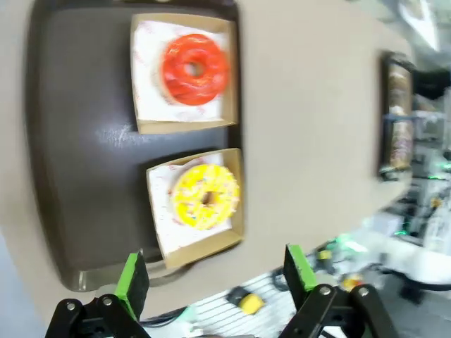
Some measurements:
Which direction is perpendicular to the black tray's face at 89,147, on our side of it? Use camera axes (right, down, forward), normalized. [0.51, 0.16, -0.84]
